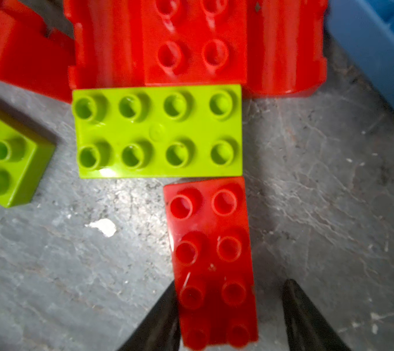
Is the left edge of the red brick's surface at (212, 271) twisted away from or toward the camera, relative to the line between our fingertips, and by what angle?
0 deg

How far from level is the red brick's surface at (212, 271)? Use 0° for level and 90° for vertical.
3 deg

